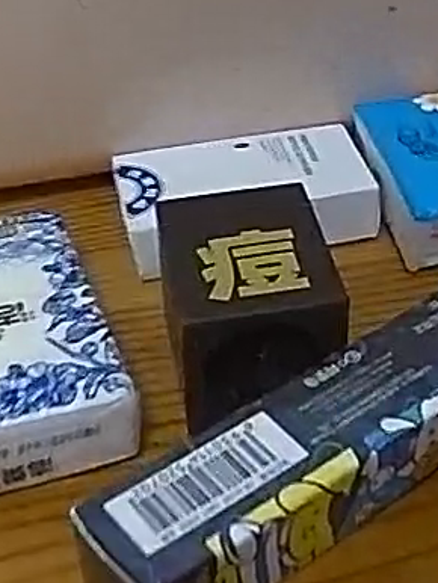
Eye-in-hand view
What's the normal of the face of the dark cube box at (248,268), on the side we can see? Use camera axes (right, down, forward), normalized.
[-0.03, -0.75, -0.66]
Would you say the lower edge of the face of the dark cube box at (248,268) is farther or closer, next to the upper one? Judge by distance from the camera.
closer
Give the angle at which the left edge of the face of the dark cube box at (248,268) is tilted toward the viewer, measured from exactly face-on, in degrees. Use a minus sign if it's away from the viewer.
-1
